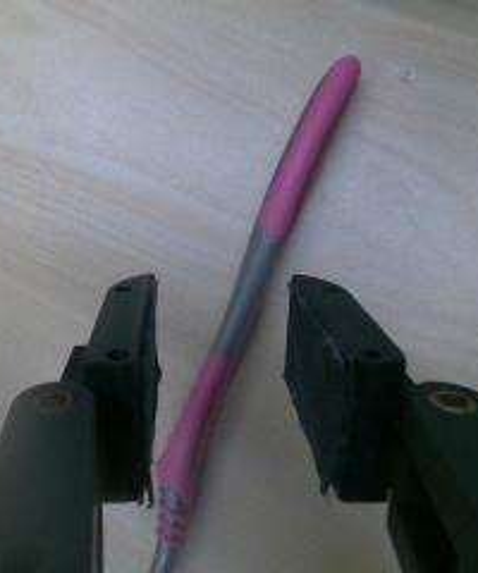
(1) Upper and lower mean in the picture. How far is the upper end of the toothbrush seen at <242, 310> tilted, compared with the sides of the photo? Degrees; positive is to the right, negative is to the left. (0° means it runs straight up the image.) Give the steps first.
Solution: Ends: upper <341, 52>; lower <142, 567>
Result: 21
